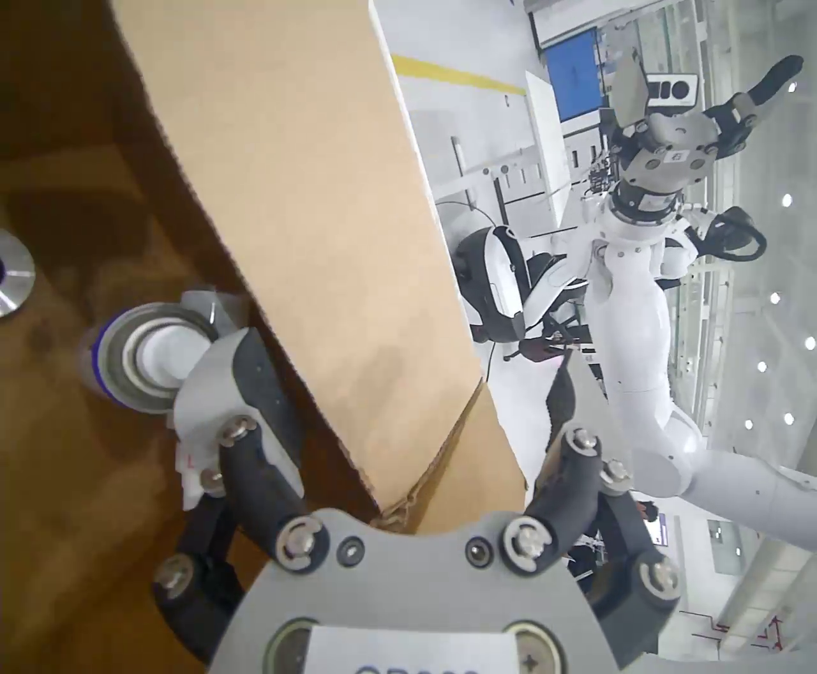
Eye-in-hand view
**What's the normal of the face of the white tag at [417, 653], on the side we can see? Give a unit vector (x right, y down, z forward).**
(-0.04, -0.83, -0.56)

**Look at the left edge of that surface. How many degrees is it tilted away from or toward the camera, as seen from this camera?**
away from the camera by 1 degree

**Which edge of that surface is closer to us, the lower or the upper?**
the lower edge

